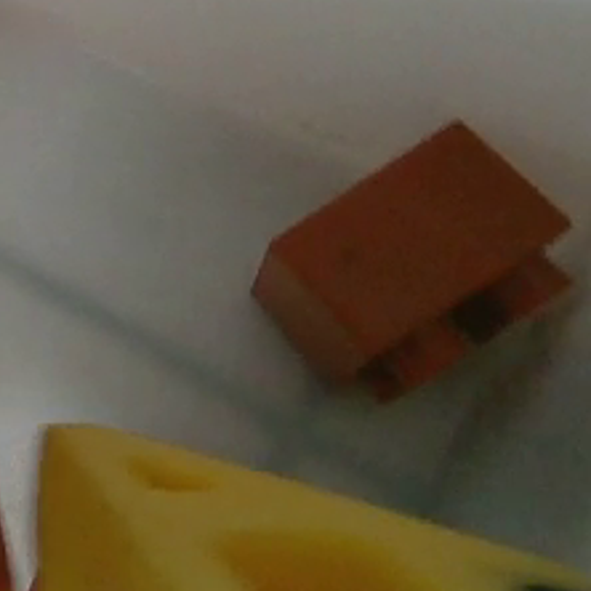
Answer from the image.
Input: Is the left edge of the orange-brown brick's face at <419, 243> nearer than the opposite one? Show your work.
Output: Normal (right, down, forward): [0.09, -0.21, -0.97]
Result: Yes
